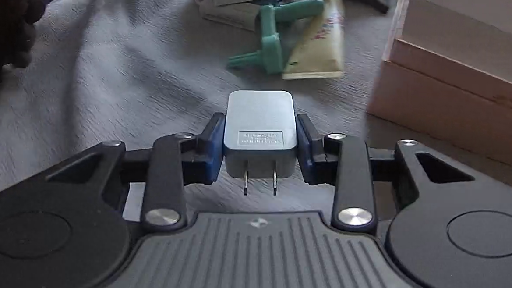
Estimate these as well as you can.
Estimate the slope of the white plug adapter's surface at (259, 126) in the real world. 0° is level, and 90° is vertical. 6 degrees
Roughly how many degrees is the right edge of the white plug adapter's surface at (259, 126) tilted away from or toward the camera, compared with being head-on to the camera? toward by 1 degree
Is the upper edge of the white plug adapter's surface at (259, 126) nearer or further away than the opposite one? further away
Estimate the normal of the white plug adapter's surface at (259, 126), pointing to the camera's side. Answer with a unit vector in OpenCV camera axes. x=-0.02, y=-0.61, z=-0.79
